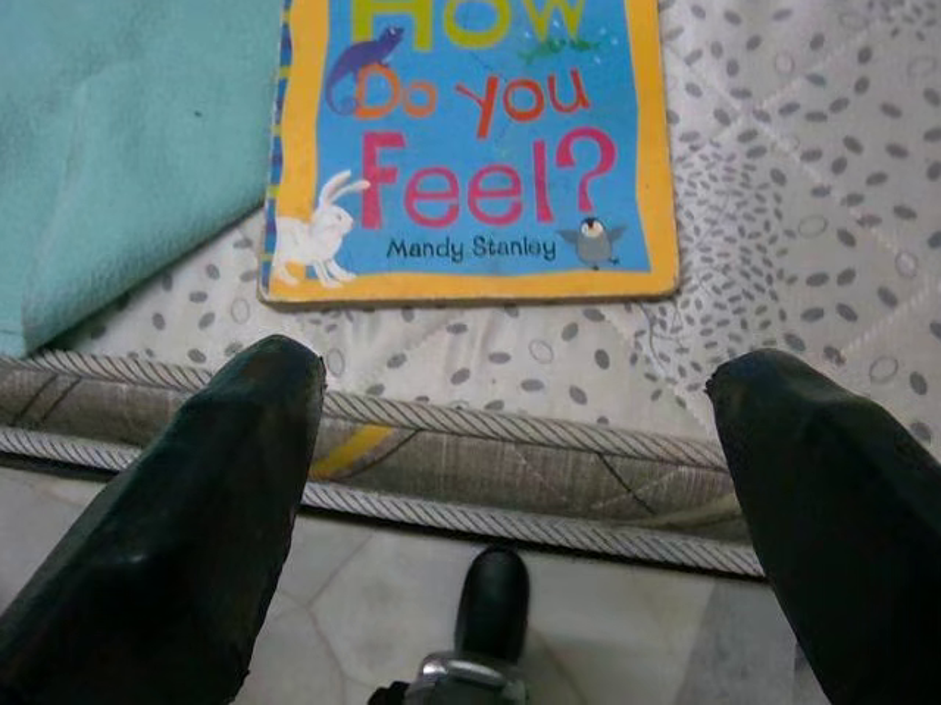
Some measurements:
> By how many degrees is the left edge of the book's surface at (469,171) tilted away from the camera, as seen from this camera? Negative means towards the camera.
5
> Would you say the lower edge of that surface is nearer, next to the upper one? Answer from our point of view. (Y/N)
Y
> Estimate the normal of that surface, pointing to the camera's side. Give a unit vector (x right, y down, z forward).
x=-0.08, y=-0.19, z=-0.98
